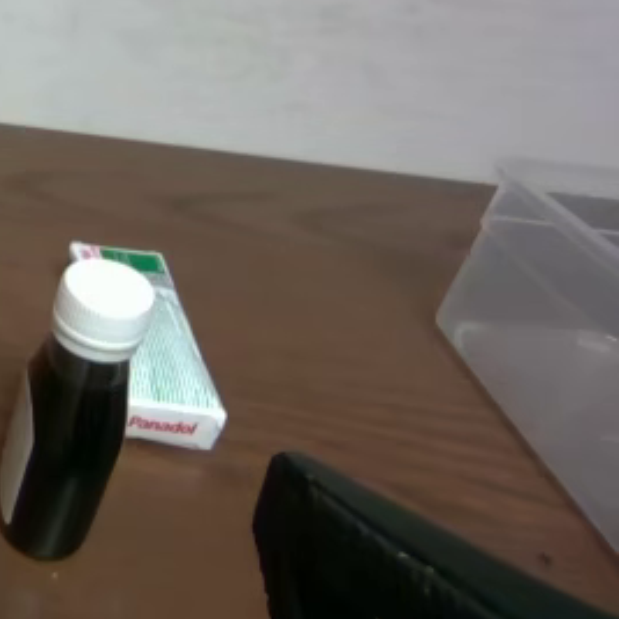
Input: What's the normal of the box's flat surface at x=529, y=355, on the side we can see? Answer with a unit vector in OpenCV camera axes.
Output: x=-0.88, y=-0.14, z=-0.46
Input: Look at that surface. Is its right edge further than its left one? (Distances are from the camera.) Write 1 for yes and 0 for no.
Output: 0
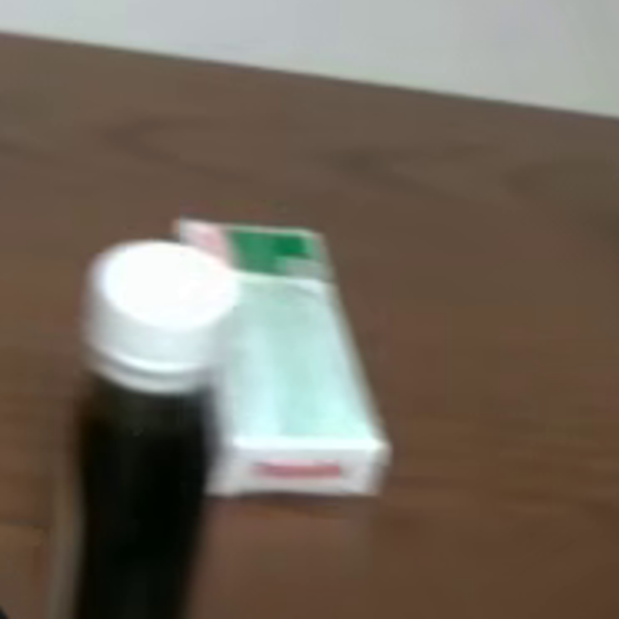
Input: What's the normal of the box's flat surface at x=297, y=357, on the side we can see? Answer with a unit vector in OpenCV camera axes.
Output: x=0.20, y=-0.79, z=-0.59
